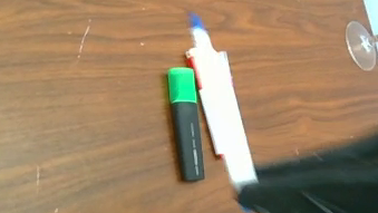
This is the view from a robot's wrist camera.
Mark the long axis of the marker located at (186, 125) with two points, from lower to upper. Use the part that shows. (193, 181) and (179, 67)
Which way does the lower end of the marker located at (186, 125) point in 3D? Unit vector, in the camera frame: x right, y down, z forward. (0.12, 0.96, -0.24)
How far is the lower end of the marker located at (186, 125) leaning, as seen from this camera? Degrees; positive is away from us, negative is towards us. -12
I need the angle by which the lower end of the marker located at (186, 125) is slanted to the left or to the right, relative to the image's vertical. Right by 7 degrees
